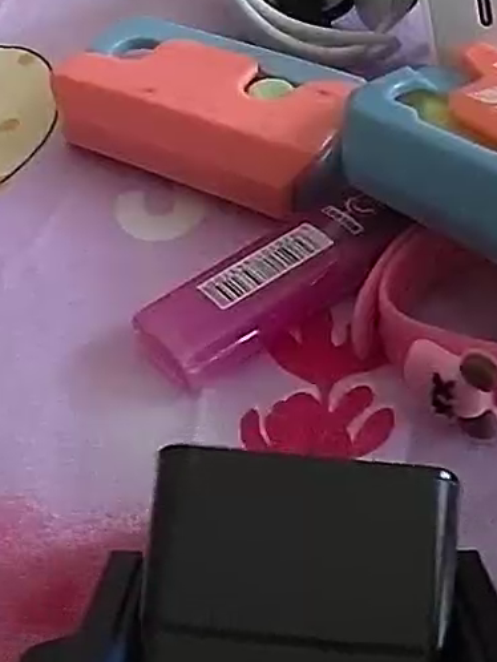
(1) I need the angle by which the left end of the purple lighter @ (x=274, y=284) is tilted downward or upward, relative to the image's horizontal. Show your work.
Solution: Ends: left (x=151, y=361); right (x=398, y=208)
Result: 32° down.
